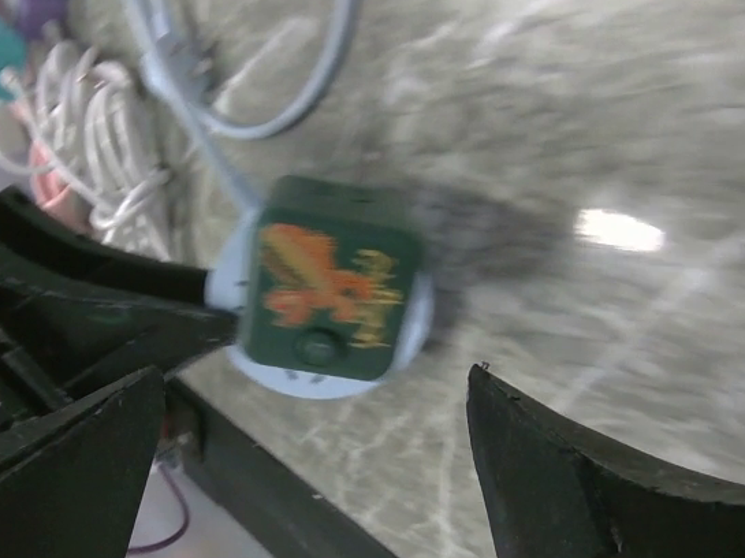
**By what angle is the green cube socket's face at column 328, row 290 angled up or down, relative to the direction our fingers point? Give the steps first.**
Normal (right, down, forward): (0.00, 0.36, -0.93)
Fingers: (-0.04, -0.73, 0.69)
Result: up by 25 degrees

